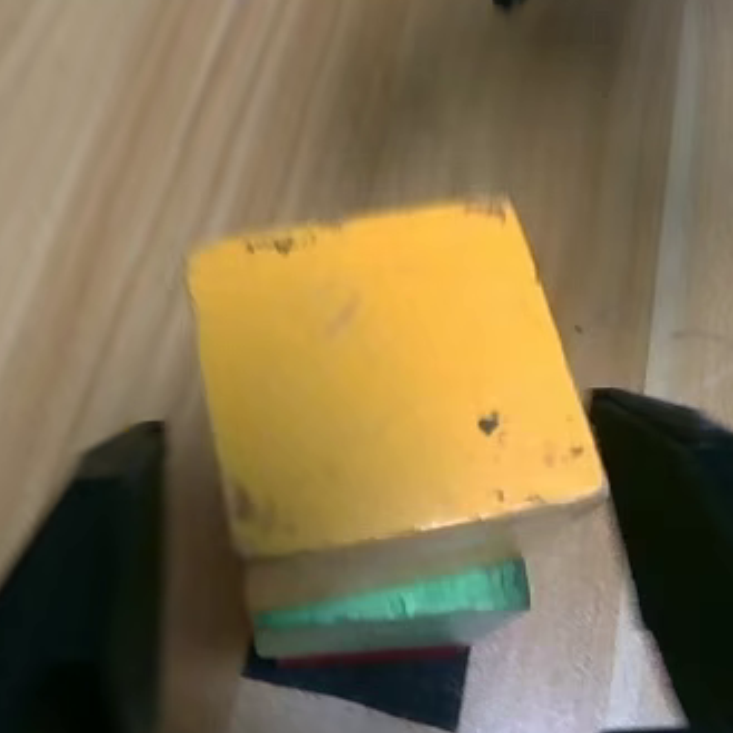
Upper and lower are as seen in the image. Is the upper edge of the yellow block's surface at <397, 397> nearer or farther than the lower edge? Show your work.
Normal (right, down, forward): [-0.01, -0.38, -0.93]
Result: Farther
